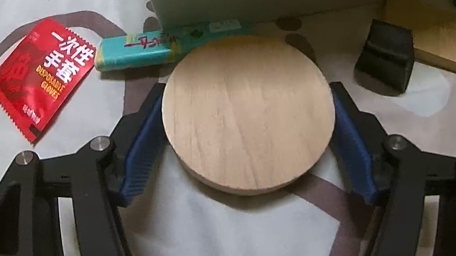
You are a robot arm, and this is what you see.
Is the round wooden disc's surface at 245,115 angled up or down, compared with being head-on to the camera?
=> Up
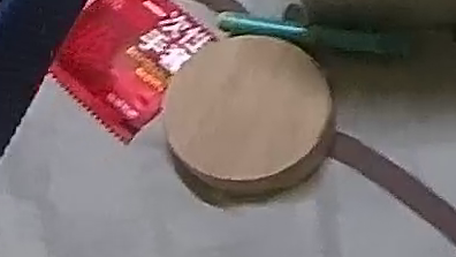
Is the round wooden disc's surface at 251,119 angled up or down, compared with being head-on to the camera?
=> Up
